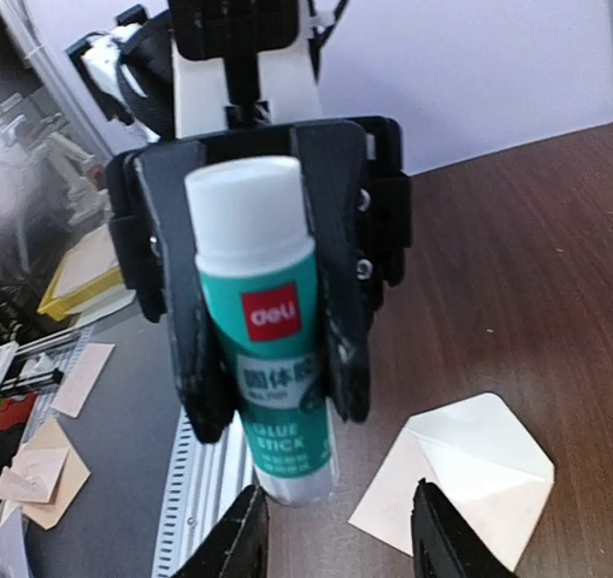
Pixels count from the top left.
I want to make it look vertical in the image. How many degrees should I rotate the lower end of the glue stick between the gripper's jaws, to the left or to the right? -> Turn it 10 degrees left.
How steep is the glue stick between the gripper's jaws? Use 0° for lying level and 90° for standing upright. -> 64 degrees.
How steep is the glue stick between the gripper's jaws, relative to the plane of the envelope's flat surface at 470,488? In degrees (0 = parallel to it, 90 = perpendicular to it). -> 64 degrees.
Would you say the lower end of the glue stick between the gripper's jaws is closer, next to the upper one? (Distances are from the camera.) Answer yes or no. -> No.
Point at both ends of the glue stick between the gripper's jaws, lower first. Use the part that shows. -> 306,503 and 243,159
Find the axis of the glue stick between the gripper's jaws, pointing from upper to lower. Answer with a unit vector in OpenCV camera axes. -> x=0.11, y=0.90, z=0.42
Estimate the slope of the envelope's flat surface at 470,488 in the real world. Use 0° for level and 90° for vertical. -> 1 degree.
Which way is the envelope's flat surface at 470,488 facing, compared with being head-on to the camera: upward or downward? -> Up.
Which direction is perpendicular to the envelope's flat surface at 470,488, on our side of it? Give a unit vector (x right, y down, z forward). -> x=-0.42, y=-0.65, z=-0.64
